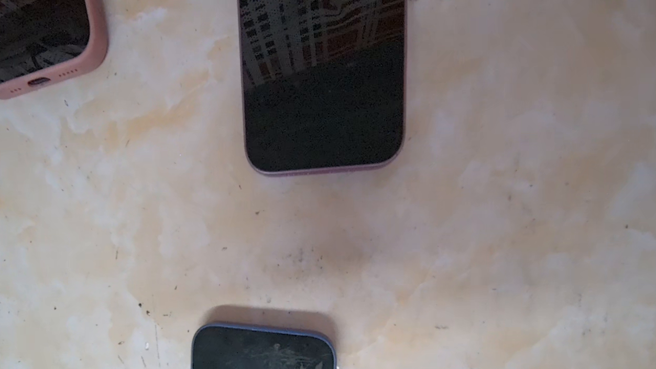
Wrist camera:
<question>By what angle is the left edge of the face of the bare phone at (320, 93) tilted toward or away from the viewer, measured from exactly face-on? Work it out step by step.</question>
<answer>Normal (right, down, forward): x=-0.01, y=-0.18, z=-0.98
Result: Away by 2 degrees</answer>
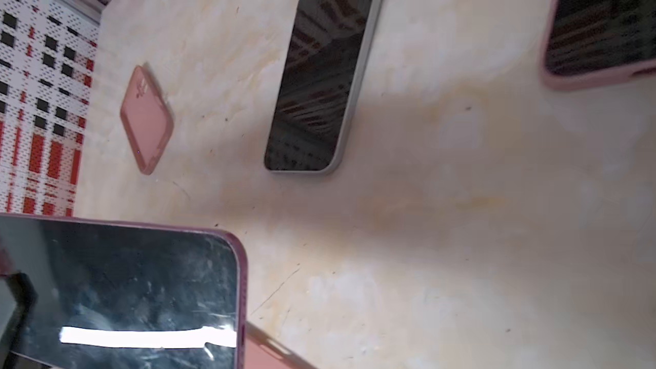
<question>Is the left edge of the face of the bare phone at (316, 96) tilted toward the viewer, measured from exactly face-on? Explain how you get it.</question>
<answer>Normal (right, down, forward): x=-0.57, y=-0.29, z=-0.77
Result: No</answer>
